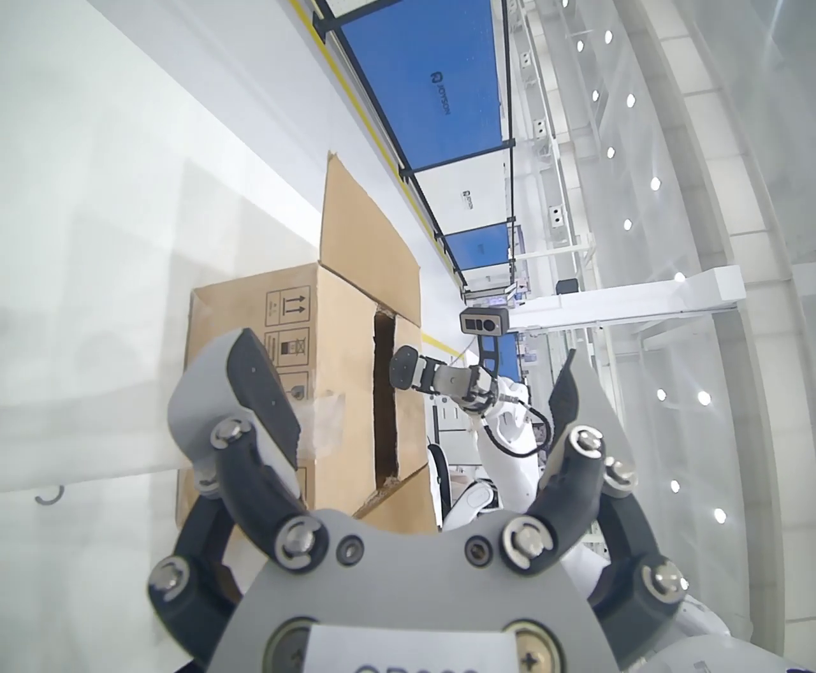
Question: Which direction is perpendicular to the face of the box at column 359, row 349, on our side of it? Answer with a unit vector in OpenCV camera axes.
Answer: x=0.94, y=-0.08, z=-0.34

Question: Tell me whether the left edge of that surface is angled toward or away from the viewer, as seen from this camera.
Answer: Toward.

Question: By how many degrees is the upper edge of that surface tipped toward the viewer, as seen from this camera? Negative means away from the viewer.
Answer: -8

